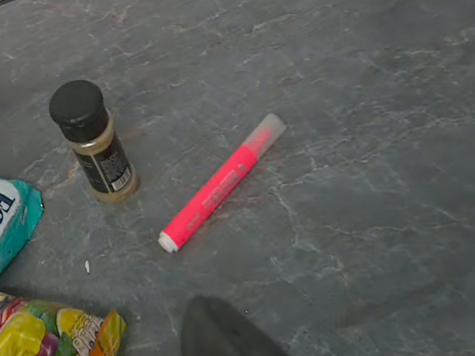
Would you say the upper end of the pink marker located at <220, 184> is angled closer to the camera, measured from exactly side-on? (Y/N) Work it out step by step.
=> Ends: upper <280, 118>; lower <163, 248>
Axis, lower to upper (right, down, forward): x=0.59, y=-0.68, z=0.43
Result: N
